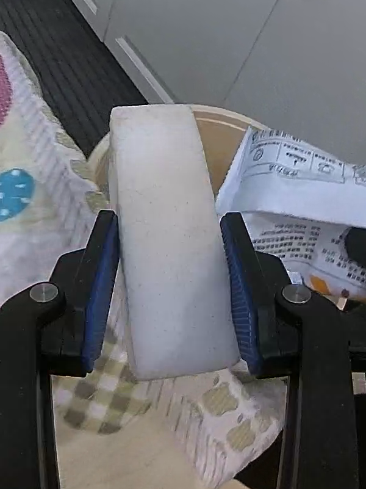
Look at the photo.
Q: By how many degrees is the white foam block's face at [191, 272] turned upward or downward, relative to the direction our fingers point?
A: up by 42°
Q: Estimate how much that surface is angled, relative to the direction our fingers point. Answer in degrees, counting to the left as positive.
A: -14
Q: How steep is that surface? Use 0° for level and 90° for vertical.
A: 15°
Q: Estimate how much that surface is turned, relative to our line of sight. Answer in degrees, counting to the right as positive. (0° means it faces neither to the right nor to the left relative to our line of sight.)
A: 14
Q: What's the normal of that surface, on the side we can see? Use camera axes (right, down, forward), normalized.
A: [0.23, -0.17, -0.96]
